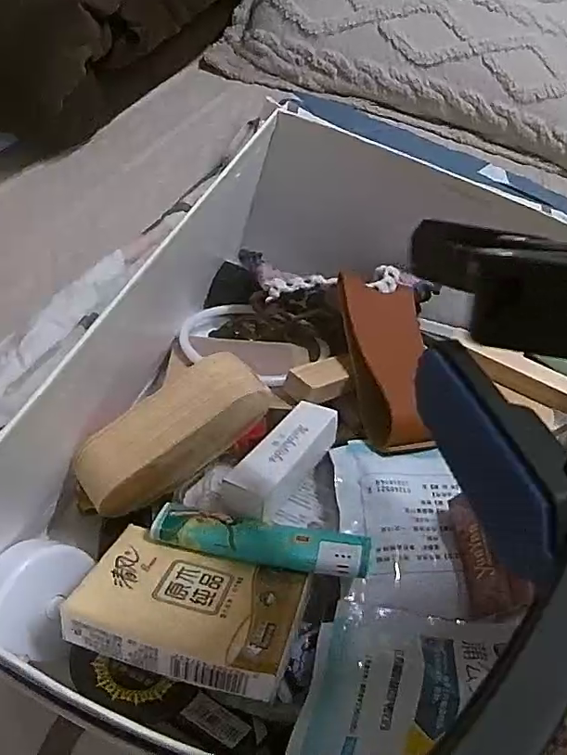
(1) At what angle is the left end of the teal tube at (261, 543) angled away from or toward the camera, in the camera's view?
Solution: Away from the camera by 3°.
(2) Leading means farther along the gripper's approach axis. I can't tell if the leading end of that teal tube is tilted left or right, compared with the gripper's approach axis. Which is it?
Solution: Left.
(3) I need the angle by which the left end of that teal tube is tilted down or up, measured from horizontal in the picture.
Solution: Up by 11°.
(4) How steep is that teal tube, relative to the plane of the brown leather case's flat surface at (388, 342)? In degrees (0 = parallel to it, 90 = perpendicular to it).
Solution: 19°.
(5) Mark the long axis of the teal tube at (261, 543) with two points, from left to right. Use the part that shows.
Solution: (153, 519) and (370, 559)
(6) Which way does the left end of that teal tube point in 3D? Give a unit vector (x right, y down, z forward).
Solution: [-0.98, -0.16, 0.08]
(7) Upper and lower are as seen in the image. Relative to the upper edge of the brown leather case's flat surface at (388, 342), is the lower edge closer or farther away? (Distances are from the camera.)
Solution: Closer.
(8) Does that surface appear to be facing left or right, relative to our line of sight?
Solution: Right.
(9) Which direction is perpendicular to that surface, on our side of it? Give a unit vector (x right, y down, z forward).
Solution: [0.38, -0.61, -0.70]
